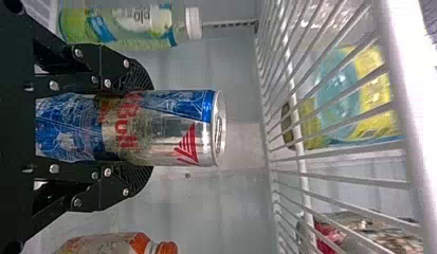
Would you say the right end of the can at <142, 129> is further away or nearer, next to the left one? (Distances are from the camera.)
Nearer

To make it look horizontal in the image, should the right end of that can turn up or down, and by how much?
Turn it 2° down

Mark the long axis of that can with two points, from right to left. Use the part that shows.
<225, 126> and <35, 132>

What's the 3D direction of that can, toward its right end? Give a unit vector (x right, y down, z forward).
x=0.99, y=-0.03, z=-0.16

